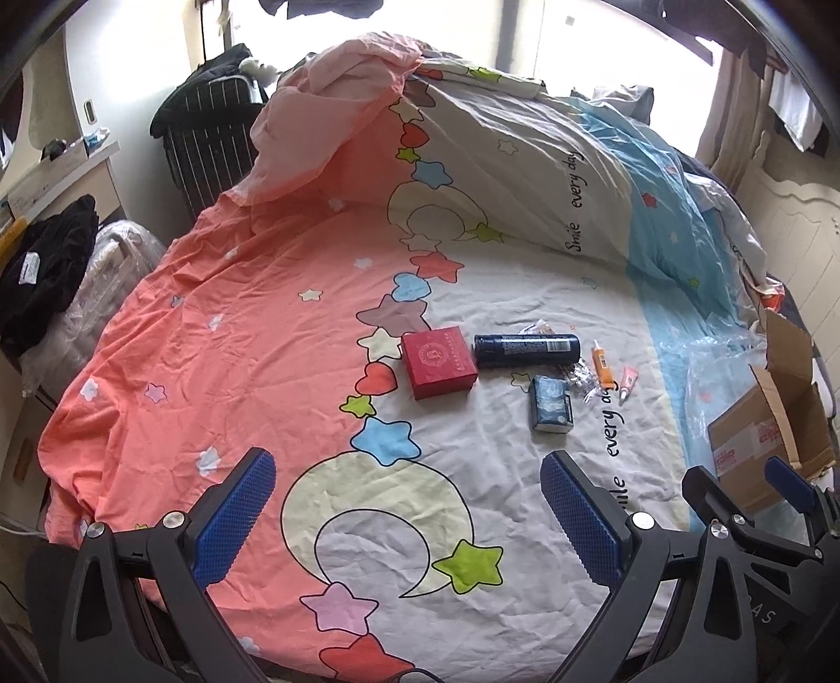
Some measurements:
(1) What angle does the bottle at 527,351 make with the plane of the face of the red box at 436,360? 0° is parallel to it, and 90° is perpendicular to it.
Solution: 5 deg
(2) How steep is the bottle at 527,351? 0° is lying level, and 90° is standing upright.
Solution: 8 deg
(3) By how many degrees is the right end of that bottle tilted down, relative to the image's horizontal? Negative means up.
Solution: -3
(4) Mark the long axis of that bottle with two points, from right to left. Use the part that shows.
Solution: 580,348 and 474,353
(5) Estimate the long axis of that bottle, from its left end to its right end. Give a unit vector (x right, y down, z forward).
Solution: x=1.00, y=-0.05, z=-0.02
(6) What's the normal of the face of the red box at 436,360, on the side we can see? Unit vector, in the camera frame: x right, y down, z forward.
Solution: x=0.05, y=-0.61, z=-0.79
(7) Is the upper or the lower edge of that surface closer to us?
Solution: lower
